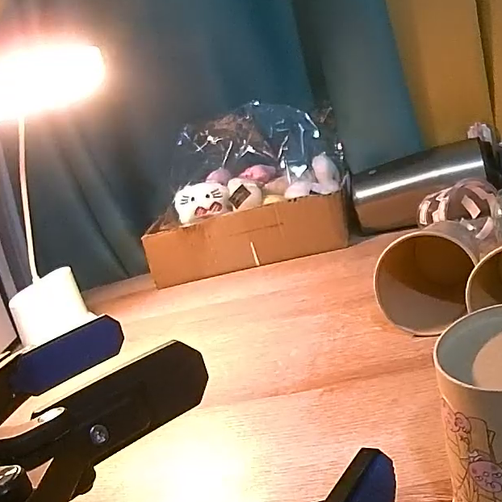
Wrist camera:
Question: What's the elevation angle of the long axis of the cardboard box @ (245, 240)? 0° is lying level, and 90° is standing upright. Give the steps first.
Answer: Ends: right (347, 218); left (146, 267)
Axis, left to right (right, down, forward): x=0.93, y=-0.19, z=-0.32
Up: x=-0.31, y=-0.92, z=-0.25
Result: 2°.

